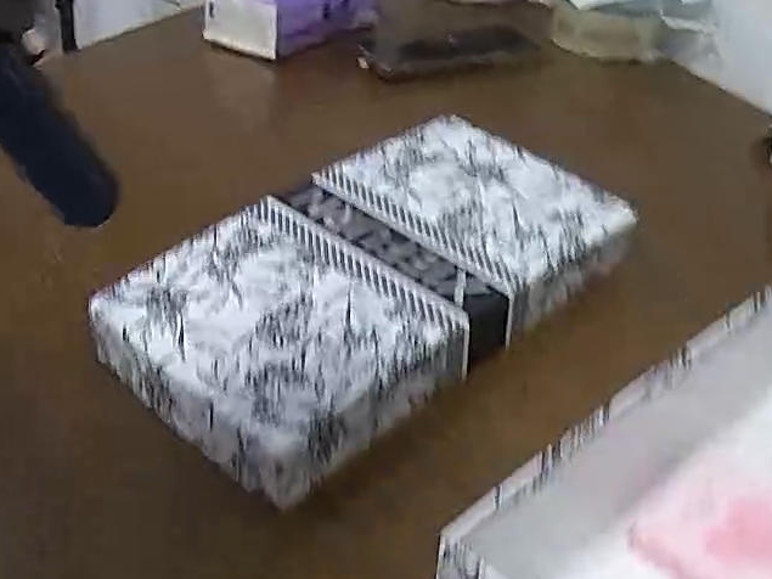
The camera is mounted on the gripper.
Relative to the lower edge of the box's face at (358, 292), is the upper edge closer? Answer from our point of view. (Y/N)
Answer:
N
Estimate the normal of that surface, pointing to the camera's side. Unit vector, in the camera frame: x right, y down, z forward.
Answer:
(0.03, -0.78, -0.62)
